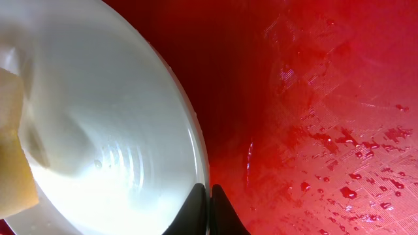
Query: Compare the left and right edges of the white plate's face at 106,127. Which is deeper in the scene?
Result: The left edge
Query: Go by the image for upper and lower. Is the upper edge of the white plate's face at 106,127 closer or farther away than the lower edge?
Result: Closer
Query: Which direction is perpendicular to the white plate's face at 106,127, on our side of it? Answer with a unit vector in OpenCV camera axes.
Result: [-0.33, 0.25, -0.91]
